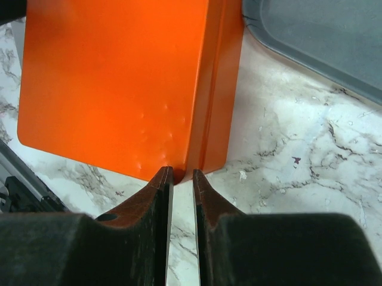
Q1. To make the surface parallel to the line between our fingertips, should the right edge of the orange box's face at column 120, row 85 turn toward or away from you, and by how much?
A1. turn it away from me by 26 degrees

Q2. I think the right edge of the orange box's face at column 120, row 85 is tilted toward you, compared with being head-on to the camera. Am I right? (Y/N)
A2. Y

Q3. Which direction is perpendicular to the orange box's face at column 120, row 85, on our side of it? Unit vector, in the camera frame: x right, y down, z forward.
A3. [-0.45, 0.02, -0.89]

